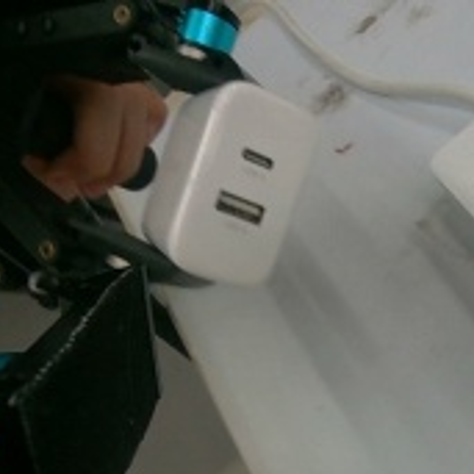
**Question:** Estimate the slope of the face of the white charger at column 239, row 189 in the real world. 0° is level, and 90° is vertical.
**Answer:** 66°

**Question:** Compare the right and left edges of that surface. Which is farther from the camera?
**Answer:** The right edge

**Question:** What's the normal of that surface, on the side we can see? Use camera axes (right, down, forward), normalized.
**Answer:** (0.14, 0.09, -0.99)

